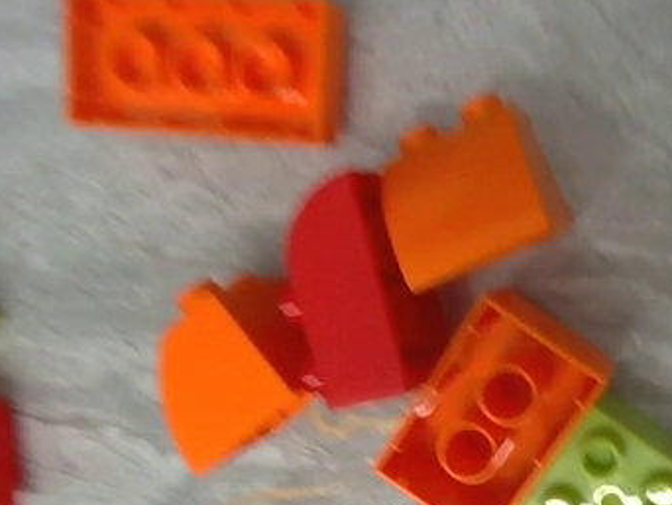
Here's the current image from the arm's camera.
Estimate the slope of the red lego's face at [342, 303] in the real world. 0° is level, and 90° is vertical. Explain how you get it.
Normal (right, down, forward): [-0.45, 0.06, -0.89]
Up: [-0.42, 0.07, -0.91]
Result: 2 degrees
